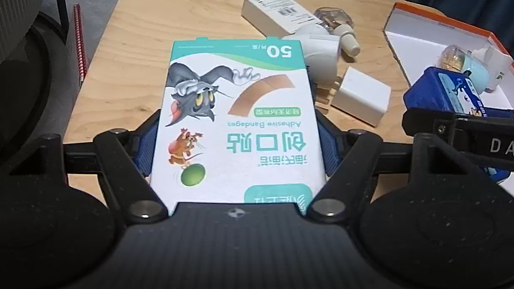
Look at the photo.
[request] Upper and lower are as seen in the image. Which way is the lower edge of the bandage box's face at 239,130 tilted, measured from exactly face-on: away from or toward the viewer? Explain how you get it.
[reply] Normal (right, down, forward): [0.02, -0.43, -0.90]
Result: toward
